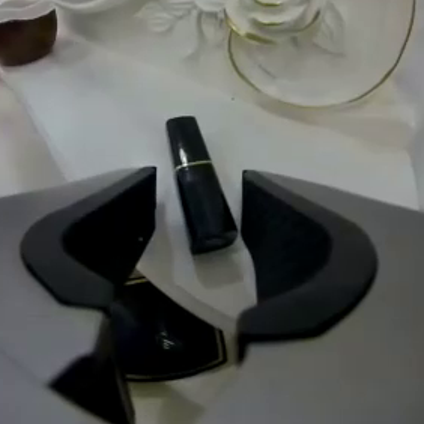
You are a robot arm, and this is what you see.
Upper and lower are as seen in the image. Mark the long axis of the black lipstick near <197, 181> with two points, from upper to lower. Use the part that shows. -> <180, 116> and <217, 251>
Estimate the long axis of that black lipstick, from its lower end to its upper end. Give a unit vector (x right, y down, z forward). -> x=-0.27, y=-0.89, z=0.38
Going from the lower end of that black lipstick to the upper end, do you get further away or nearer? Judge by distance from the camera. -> Further away
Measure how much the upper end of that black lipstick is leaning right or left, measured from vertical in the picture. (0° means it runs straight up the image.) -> 15 degrees left
